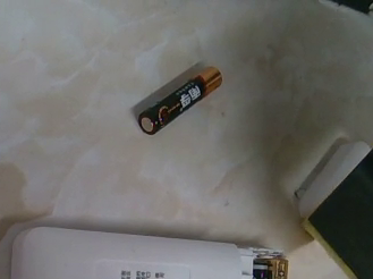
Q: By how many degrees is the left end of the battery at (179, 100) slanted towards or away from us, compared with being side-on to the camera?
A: Towards by 40 deg
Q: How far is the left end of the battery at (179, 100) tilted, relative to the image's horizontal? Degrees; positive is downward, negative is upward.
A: 36
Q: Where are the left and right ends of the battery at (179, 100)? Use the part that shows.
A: (141, 128) and (219, 71)
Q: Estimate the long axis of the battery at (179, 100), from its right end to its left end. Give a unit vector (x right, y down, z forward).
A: [-0.63, 0.47, -0.61]
